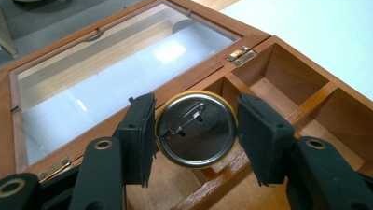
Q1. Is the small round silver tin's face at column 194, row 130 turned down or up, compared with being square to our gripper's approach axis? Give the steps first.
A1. Normal (right, down, forward): (0.03, 0.06, -1.00)
Fingers: (-0.05, -0.33, 0.94)
Result: up

